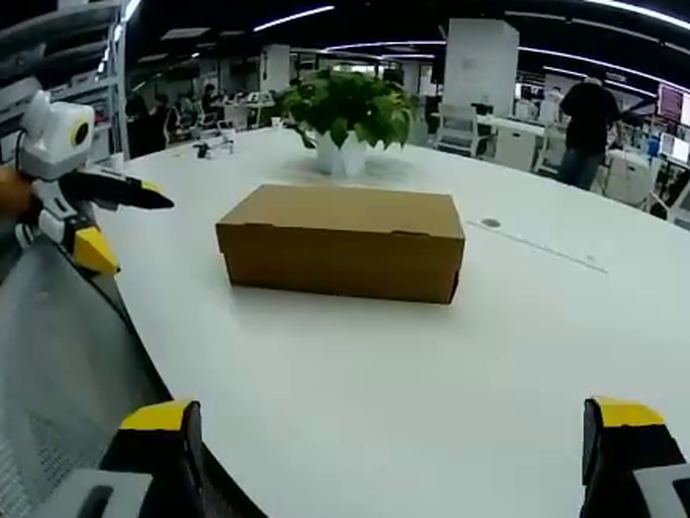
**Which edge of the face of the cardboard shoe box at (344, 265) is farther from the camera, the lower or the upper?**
lower

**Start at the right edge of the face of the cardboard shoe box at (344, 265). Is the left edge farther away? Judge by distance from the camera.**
yes

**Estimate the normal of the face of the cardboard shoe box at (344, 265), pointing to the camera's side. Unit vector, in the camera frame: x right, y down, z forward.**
x=-0.18, y=0.52, z=-0.84

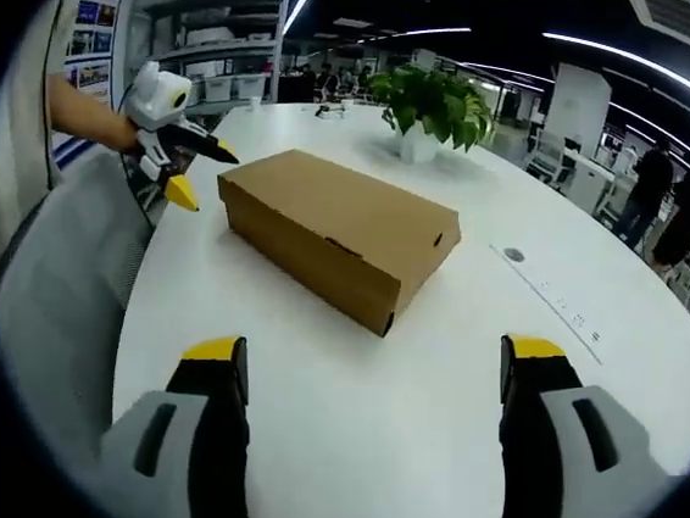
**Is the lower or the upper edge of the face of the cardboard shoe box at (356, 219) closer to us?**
lower

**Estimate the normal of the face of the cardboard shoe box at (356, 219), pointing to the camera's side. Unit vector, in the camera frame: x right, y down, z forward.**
x=0.07, y=-0.75, z=-0.66

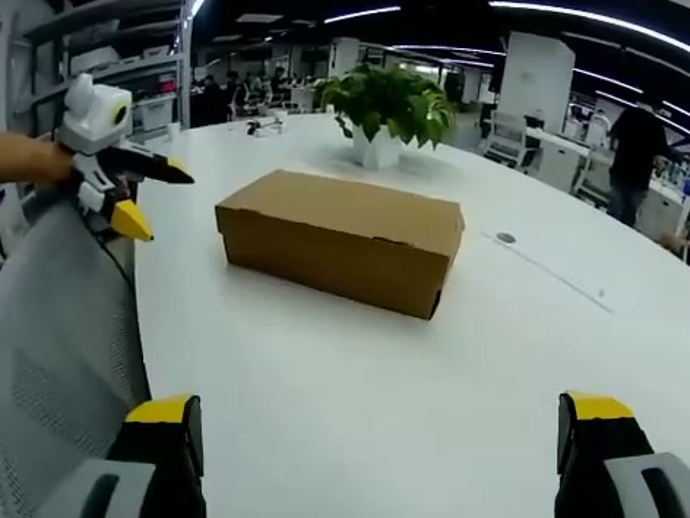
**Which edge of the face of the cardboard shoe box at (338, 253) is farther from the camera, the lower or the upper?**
lower

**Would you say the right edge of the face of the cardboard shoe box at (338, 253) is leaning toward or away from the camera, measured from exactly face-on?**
toward

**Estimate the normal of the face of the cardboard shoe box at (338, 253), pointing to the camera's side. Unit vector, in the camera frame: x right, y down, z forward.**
x=-0.37, y=0.52, z=-0.77

